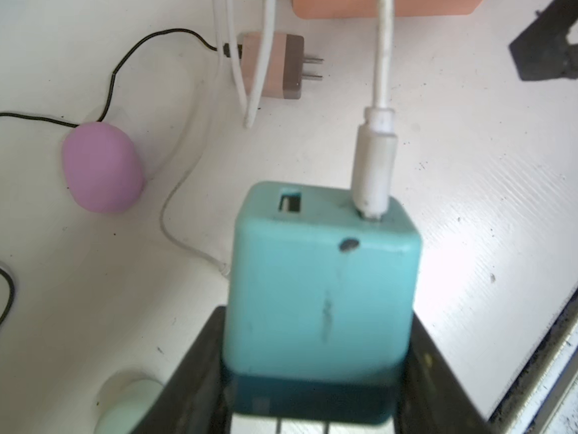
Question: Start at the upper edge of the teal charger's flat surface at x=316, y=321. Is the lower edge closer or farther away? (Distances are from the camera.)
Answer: farther away

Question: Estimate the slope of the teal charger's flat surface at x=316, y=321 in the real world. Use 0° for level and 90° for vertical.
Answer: 20 degrees

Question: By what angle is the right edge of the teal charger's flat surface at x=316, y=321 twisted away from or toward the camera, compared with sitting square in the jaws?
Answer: away from the camera by 2 degrees

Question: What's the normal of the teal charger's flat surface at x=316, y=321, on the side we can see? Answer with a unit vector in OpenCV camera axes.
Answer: [-0.04, 0.33, -0.94]

